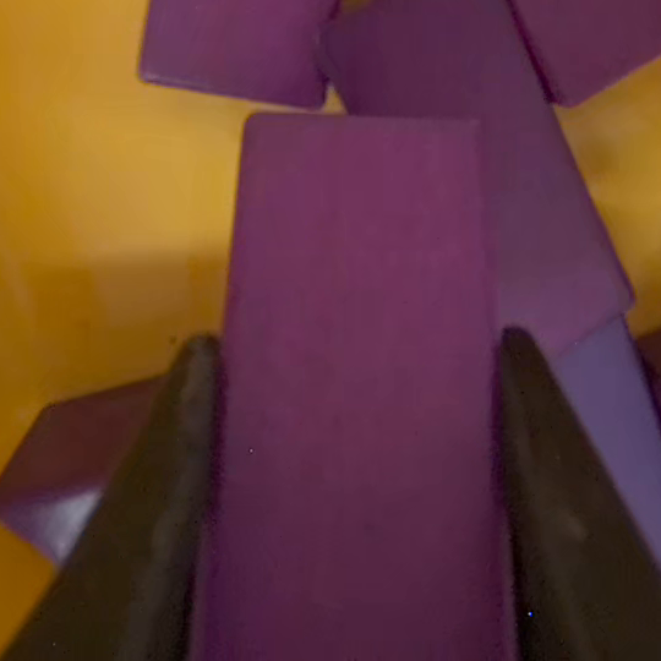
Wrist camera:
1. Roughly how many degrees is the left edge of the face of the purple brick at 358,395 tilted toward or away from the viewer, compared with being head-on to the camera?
0°.
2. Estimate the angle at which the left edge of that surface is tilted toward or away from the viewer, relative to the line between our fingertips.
Away by 1°.
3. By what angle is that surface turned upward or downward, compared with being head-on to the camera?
Up by 6°.
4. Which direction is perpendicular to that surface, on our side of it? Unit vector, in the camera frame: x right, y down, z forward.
(-0.03, -0.16, -0.99)
